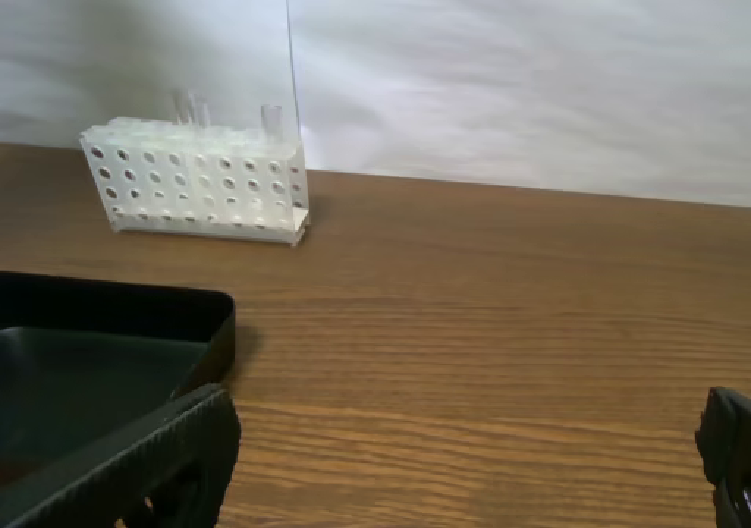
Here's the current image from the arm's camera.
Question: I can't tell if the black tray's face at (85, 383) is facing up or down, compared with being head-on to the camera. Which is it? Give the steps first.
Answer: Normal (right, down, forward): (-0.01, -0.82, -0.57)
Result: Up.

